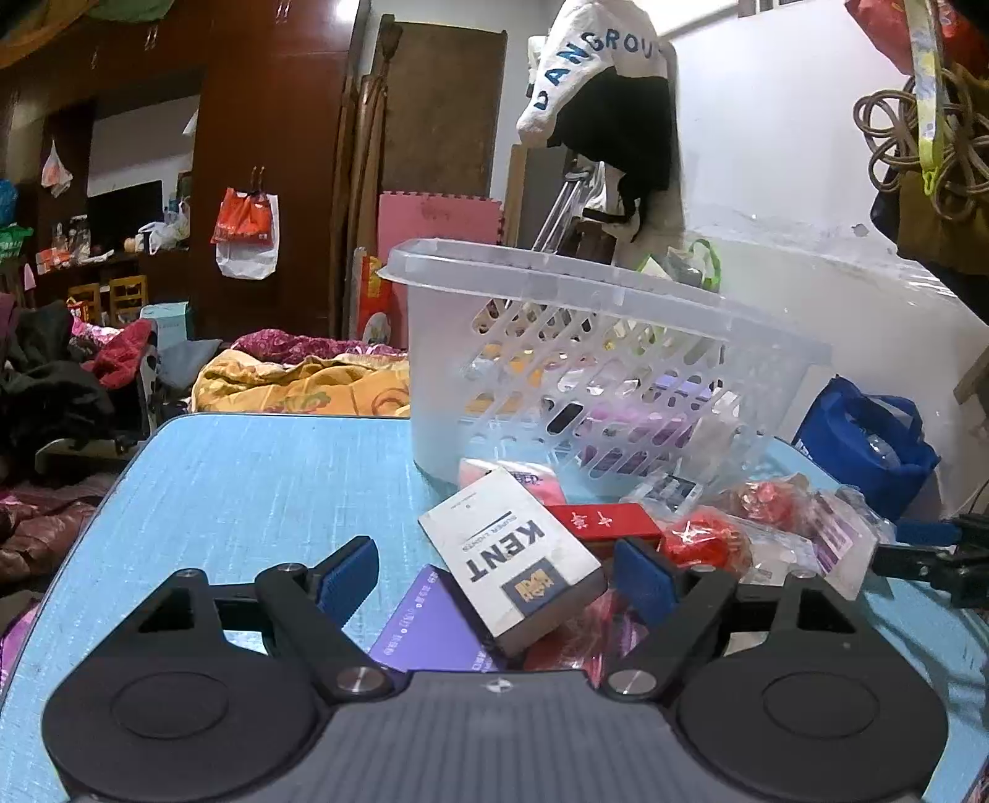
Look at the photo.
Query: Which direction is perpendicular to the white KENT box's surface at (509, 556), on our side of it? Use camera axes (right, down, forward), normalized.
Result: x=-0.20, y=-0.79, z=-0.58
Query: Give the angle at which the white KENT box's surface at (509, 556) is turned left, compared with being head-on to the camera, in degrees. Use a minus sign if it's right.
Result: 12
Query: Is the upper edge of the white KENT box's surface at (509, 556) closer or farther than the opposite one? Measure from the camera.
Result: Farther
